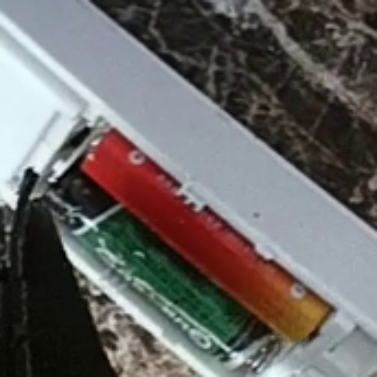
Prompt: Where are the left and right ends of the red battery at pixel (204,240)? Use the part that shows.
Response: (94,146) and (317,330)

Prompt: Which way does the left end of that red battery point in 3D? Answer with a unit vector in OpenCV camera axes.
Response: (-0.76, -0.65, 0.03)

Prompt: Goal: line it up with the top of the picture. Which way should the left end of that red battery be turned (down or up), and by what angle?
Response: turn it 39° down

